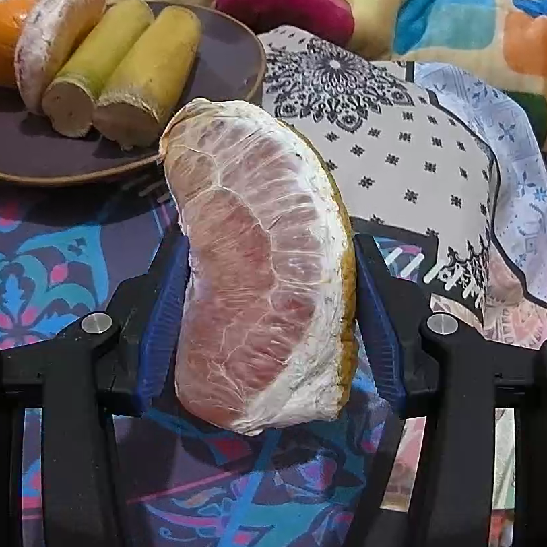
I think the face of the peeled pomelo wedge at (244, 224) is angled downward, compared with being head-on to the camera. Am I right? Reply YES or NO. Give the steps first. Normal (right, down, forward): (-0.32, -0.29, -0.90)
Result: NO
